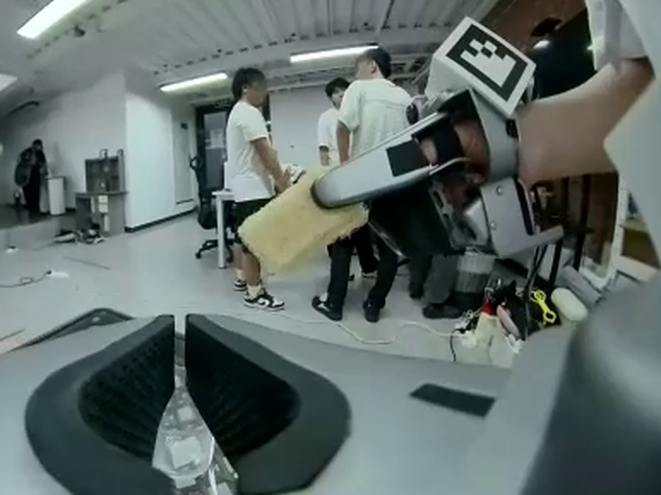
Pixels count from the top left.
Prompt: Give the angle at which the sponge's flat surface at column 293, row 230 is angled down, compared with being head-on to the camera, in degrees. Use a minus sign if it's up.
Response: -4

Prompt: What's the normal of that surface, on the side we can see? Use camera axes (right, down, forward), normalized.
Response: (0.19, -0.01, -0.98)

